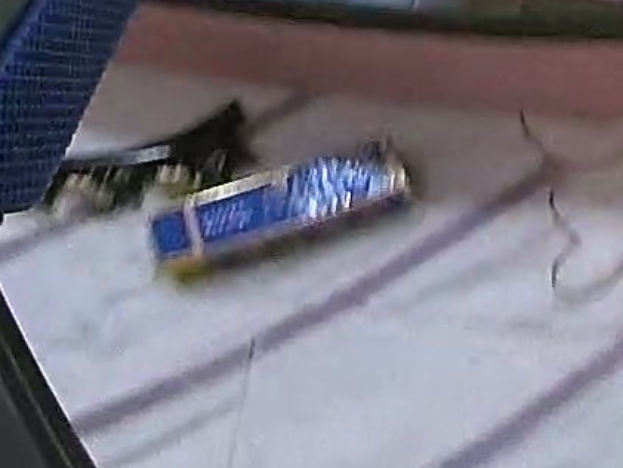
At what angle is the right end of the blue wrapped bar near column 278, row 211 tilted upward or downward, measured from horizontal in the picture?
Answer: Up by 18°.
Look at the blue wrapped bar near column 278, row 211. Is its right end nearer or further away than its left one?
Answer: Nearer.
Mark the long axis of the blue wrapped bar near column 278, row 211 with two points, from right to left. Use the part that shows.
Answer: column 405, row 165 and column 150, row 249
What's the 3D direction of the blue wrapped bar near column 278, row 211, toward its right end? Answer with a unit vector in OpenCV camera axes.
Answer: [0.91, -0.36, -0.18]
